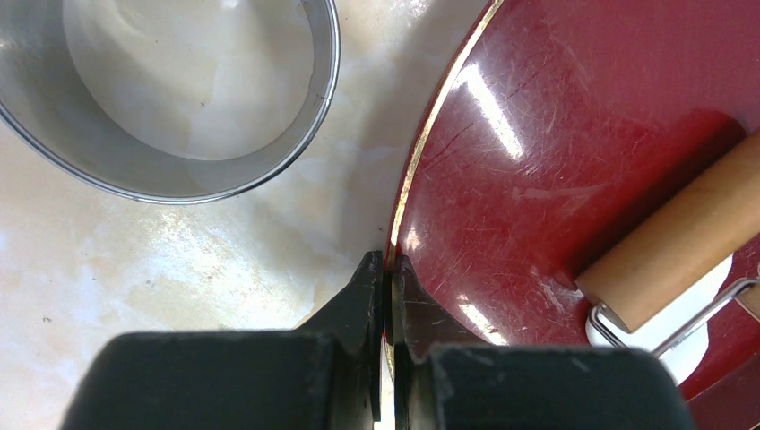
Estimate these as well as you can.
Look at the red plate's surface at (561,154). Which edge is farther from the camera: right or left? right
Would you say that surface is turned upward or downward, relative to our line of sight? down
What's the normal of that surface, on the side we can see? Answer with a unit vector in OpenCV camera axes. x=0.24, y=0.36, z=-0.90
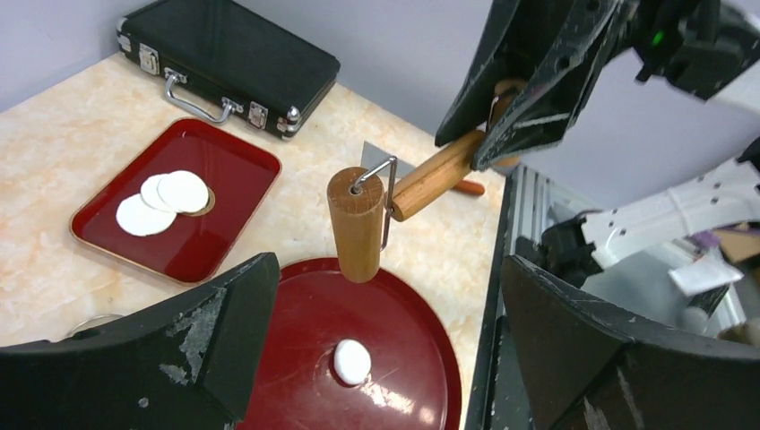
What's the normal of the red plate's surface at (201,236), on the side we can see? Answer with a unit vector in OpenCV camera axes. x=0.37, y=-0.55, z=-0.75
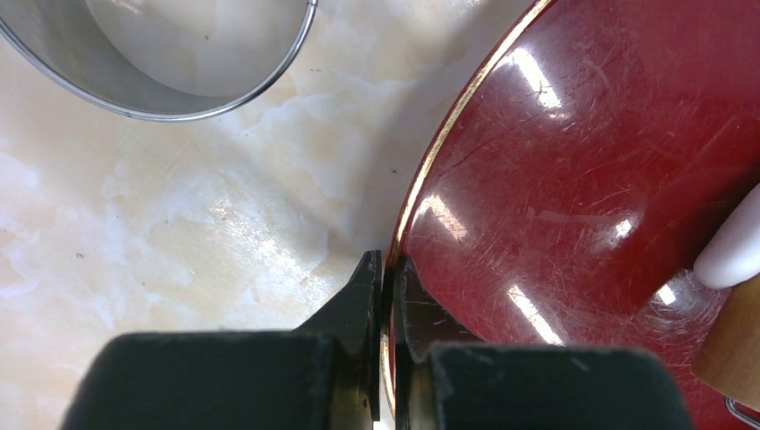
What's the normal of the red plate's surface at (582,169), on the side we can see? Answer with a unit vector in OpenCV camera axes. x=0.10, y=0.34, z=-0.93
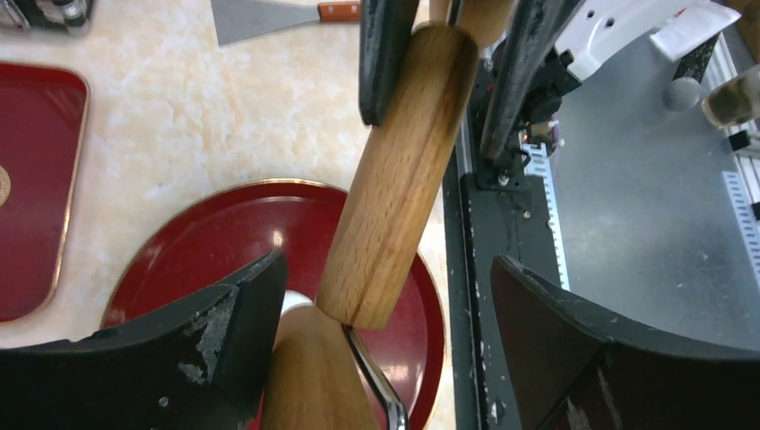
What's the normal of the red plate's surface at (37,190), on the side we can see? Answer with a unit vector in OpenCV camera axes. x=0.26, y=-0.31, z=-0.91
